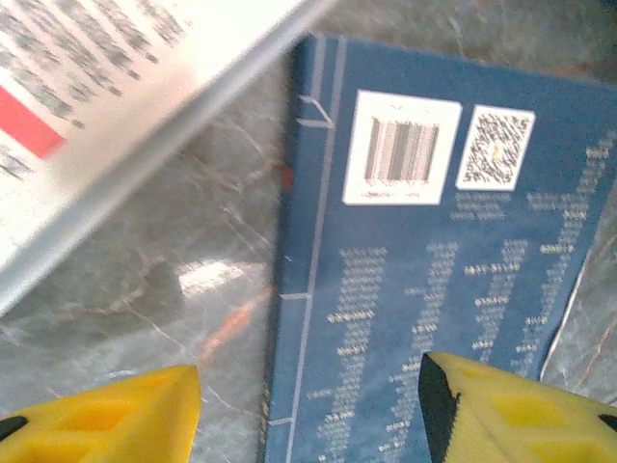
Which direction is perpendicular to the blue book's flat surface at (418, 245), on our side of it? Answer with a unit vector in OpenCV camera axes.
x=0.36, y=0.35, z=-0.87
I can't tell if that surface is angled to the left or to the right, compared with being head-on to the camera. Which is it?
right
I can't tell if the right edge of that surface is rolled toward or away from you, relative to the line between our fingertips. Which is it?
away
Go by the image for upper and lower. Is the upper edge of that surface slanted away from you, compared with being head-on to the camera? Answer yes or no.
no
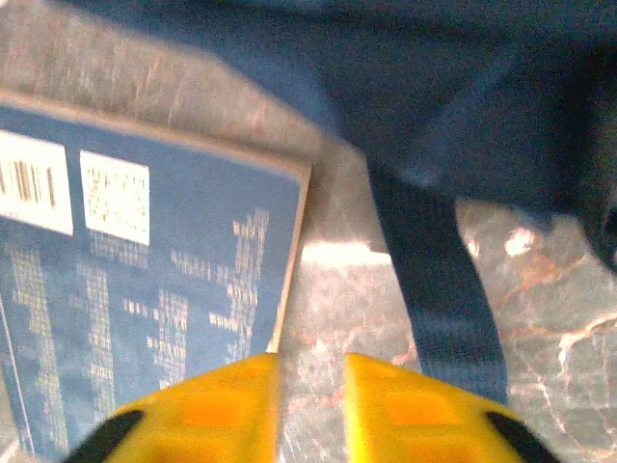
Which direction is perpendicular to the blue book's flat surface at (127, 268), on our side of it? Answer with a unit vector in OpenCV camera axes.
x=-0.21, y=0.37, z=-0.90
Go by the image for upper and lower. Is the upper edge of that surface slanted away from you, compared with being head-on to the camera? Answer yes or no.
no
